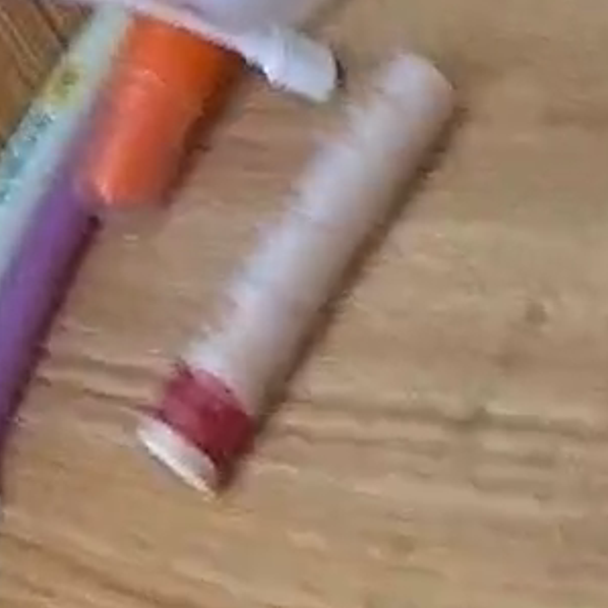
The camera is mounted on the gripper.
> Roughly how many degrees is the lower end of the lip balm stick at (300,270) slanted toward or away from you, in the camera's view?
15° toward
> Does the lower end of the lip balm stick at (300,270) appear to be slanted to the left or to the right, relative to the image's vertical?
left
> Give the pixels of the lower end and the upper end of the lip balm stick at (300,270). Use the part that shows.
(179,481) and (436,67)
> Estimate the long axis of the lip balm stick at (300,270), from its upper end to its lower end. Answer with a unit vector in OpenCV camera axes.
(-0.54, 0.81, -0.23)
